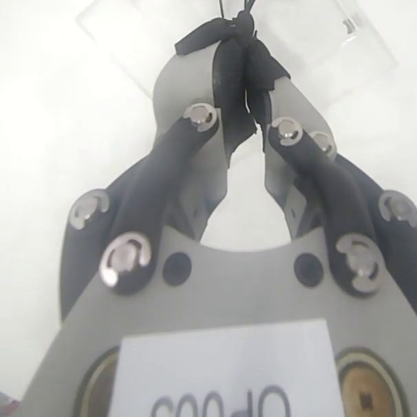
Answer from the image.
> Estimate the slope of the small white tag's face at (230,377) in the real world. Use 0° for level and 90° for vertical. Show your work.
Normal (right, down, forward): (-0.07, -0.59, -0.81)
Up: (-0.17, 0.72, -0.68)
Result: 82°
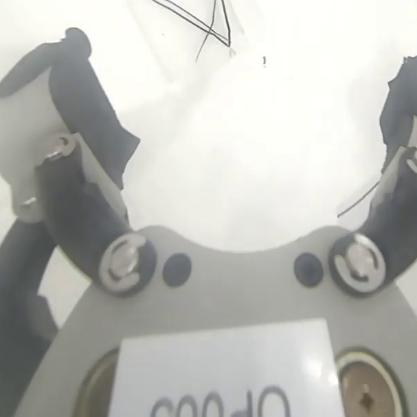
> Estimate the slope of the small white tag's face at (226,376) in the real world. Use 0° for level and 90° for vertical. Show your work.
Normal (right, down, forward): (-0.09, -0.46, -0.88)
Up: (0.36, 0.42, -0.83)
Result: 59°
